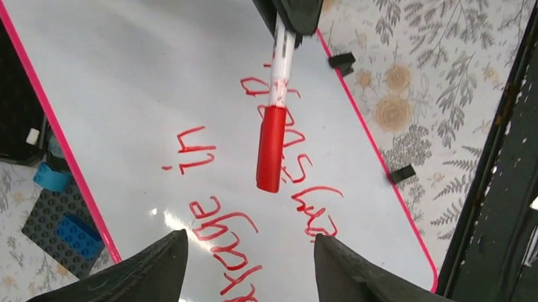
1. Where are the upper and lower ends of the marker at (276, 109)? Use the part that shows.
(288, 16) and (264, 191)
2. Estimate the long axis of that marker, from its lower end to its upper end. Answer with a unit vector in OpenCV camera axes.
x=0.13, y=-0.98, z=0.12
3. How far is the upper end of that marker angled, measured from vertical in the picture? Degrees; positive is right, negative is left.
8
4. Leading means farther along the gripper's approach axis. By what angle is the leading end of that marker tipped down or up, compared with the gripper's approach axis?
Up by 41°.
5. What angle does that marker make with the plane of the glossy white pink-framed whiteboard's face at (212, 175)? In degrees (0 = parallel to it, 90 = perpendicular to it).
18°.
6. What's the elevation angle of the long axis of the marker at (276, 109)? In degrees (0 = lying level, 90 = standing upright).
4°.
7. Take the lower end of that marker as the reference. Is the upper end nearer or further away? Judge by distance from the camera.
Further away.
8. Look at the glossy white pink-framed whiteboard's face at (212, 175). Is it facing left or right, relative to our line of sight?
Right.
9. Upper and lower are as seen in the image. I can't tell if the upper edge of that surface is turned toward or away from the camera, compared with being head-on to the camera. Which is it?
Away.
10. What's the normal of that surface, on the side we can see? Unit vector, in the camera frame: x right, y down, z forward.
x=0.47, y=-0.35, z=-0.81
